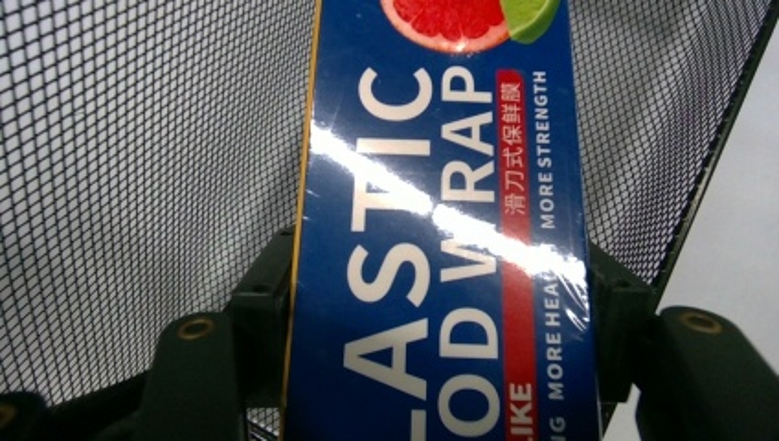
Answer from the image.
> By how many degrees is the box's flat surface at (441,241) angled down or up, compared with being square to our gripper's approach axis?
31° up
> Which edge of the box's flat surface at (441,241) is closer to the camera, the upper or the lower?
lower
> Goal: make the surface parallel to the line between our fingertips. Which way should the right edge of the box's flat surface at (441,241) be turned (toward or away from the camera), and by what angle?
turn it 4° away from the camera
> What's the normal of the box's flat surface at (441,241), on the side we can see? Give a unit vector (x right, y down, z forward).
(-0.06, -0.23, -0.97)
